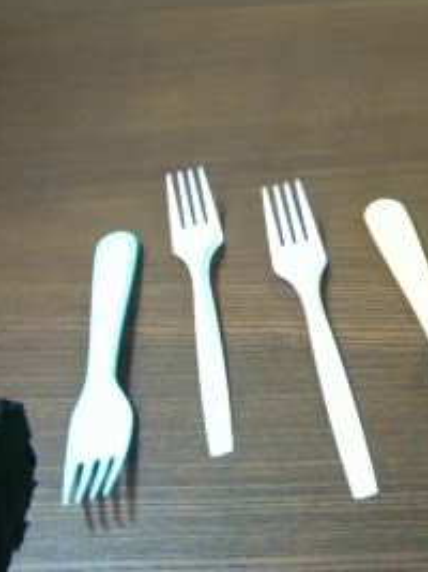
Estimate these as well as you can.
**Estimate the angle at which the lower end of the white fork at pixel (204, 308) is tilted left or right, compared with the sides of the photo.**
Right by 7 degrees

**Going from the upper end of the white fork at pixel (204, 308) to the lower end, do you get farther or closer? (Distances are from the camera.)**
Closer

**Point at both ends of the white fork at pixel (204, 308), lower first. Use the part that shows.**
(222, 454) and (188, 169)

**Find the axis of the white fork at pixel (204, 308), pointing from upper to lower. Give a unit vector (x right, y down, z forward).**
[0.10, 0.69, -0.71]

